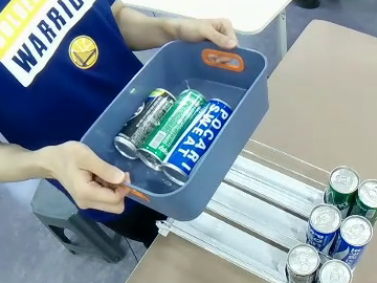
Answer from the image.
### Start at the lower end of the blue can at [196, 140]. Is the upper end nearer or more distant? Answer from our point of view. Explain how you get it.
Ends: upper [224, 101]; lower [169, 179]
Axis, lower to upper (right, down, forward): x=0.53, y=-0.76, z=0.38
Result: More distant

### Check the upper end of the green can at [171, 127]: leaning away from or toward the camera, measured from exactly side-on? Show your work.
Ends: upper [199, 92]; lower [144, 163]
Axis, lower to upper (right, down, forward): x=0.56, y=-0.76, z=0.34
Result: Away

